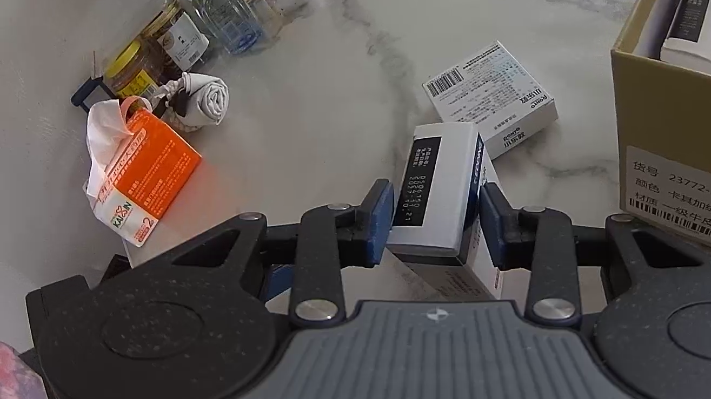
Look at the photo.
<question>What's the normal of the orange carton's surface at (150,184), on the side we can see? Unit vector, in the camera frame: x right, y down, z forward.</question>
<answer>[0.64, 0.20, -0.74]</answer>
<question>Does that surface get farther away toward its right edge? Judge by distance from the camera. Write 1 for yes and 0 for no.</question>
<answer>1</answer>
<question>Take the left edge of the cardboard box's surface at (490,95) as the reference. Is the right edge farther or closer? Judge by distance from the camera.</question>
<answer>closer</answer>
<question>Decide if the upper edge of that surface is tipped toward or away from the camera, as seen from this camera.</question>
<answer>away from the camera</answer>
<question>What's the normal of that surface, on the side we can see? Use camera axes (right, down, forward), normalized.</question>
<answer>[-0.45, -0.50, -0.74]</answer>
